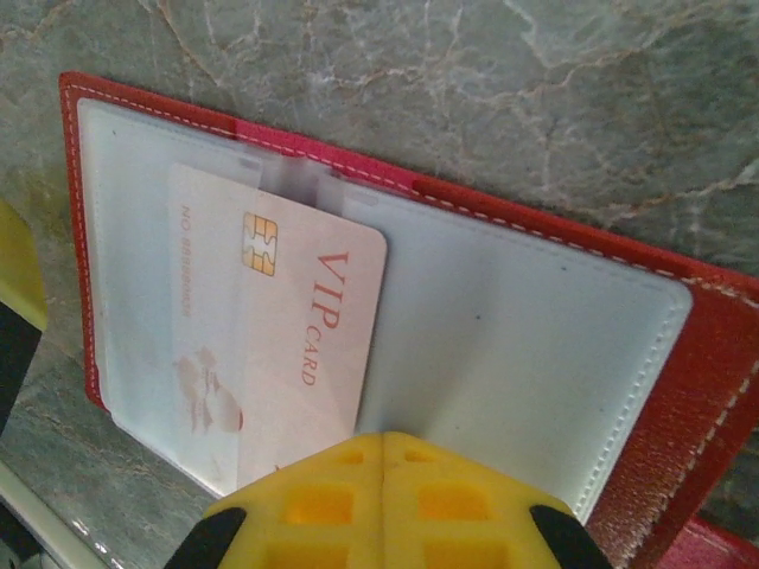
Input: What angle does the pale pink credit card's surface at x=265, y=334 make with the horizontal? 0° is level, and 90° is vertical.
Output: 2 degrees.
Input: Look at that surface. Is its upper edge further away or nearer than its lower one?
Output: Nearer.
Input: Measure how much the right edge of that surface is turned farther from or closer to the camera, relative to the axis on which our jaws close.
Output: 29 degrees closer.
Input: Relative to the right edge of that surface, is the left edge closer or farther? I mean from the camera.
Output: Farther.
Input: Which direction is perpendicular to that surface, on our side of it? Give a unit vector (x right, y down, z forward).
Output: x=-0.49, y=0.27, z=-0.83
